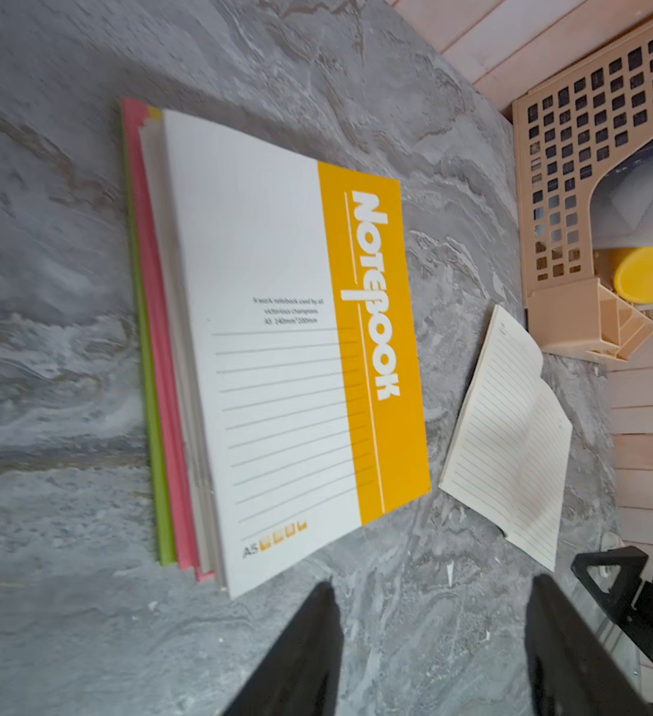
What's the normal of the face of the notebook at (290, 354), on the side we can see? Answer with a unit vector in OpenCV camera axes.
x=0.56, y=-0.07, z=-0.83
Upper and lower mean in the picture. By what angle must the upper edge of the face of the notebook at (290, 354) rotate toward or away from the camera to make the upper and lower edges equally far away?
Turn it toward the camera by 5°.
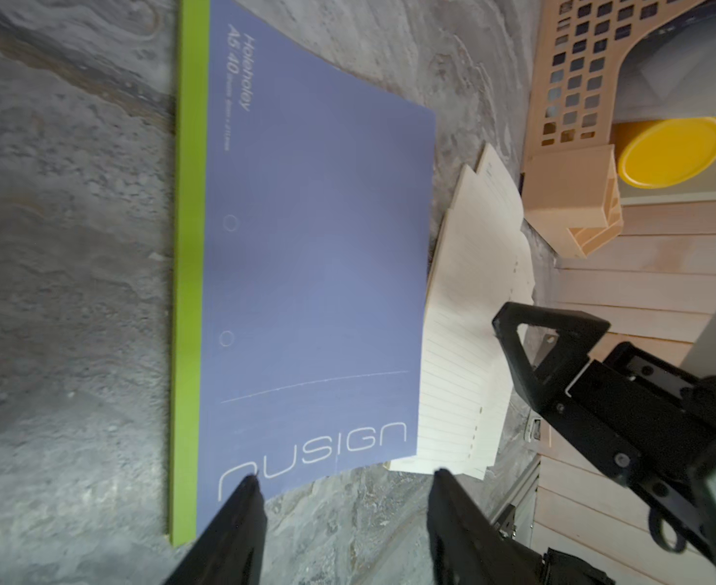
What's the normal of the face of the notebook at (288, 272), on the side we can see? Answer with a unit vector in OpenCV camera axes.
x=0.73, y=0.09, z=-0.68
